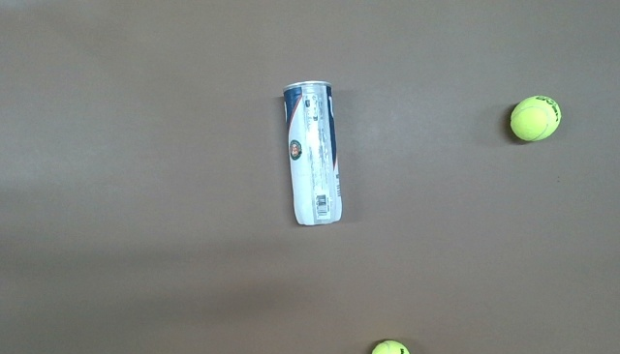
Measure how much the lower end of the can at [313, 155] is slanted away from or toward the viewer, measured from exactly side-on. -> toward by 4 degrees
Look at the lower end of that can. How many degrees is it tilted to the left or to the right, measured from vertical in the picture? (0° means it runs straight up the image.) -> right by 5 degrees
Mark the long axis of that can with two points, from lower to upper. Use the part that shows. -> [319, 224] and [307, 81]
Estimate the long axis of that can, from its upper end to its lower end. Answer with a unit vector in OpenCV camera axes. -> (0.09, 1.00, -0.01)
